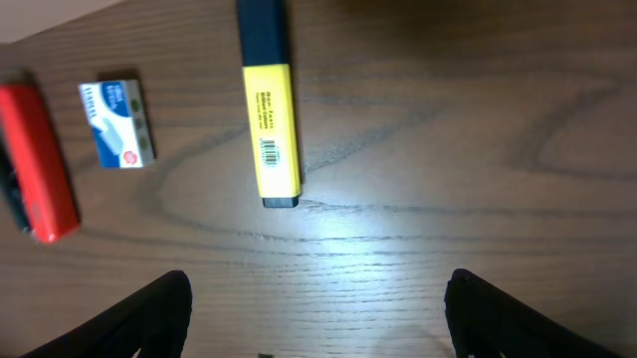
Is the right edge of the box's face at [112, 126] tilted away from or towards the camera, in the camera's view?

Towards the camera.

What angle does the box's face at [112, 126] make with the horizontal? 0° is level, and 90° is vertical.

0 deg.

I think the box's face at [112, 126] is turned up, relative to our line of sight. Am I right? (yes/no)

No.

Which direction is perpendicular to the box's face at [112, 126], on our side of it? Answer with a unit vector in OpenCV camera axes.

[-0.13, 0.31, -0.94]

